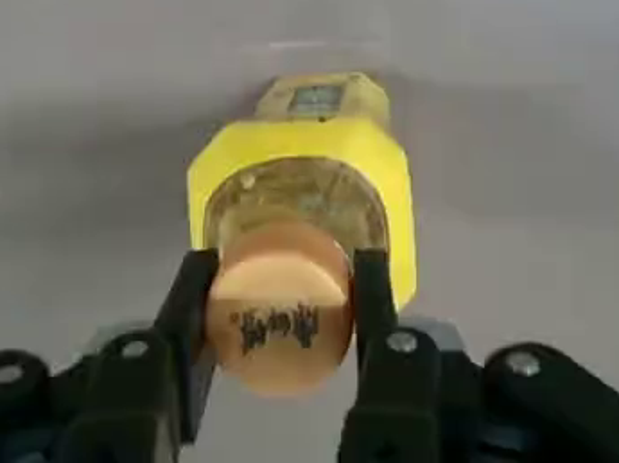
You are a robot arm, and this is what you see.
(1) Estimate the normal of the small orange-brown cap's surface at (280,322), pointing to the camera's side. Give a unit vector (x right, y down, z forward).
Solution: [-0.01, 0.27, -0.96]
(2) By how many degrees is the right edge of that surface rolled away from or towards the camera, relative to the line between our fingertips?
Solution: away from the camera by 1 degree
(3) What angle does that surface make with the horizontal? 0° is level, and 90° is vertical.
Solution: 5 degrees
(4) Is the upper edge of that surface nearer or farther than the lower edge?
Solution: nearer
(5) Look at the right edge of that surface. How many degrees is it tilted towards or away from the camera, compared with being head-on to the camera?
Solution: towards the camera by 3 degrees
